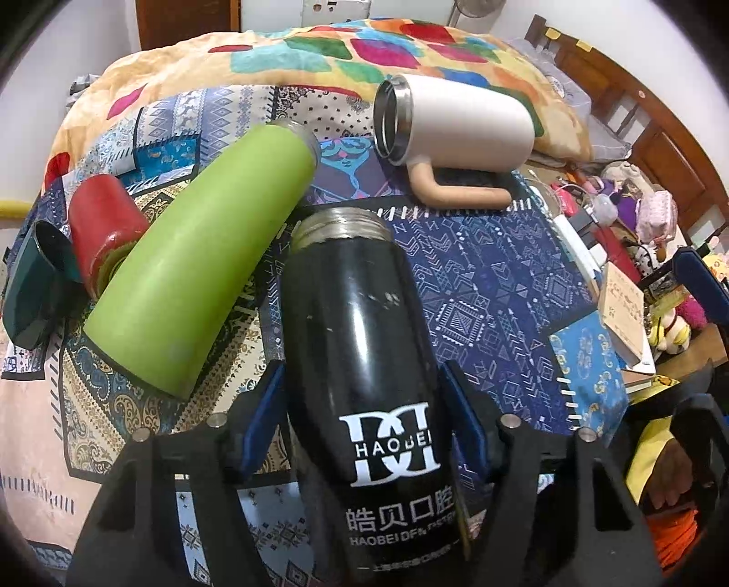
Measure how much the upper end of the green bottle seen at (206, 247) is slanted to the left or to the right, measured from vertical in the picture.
32 degrees right.

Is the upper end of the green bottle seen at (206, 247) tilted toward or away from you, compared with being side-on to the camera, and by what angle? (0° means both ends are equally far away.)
30 degrees away.

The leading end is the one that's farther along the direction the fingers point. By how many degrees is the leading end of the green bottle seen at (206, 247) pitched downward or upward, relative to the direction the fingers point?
46 degrees up.

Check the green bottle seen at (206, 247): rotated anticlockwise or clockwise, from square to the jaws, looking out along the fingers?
Clockwise.

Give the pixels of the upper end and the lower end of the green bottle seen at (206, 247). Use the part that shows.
(301, 124) and (139, 385)

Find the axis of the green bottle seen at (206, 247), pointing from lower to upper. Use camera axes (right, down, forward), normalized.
[0.26, -0.85, 0.46]

